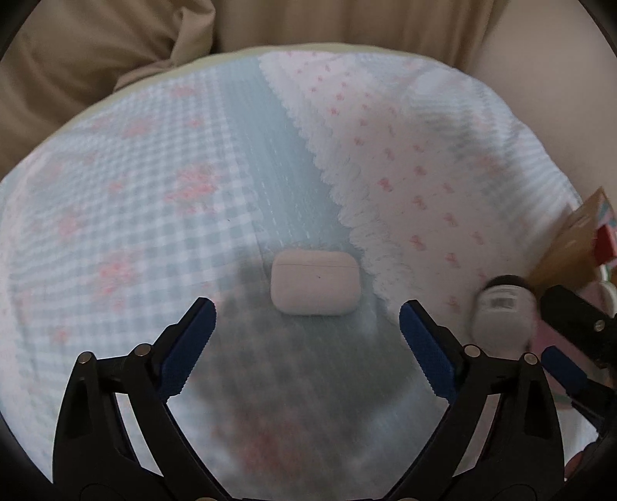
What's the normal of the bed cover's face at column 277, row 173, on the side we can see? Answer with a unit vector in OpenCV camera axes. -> [0.08, -0.40, -0.91]
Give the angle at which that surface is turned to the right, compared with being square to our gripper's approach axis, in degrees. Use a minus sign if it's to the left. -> 5
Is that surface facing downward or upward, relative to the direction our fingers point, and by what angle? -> up by 42°
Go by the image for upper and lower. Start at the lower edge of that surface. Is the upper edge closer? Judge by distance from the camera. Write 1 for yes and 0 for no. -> 0
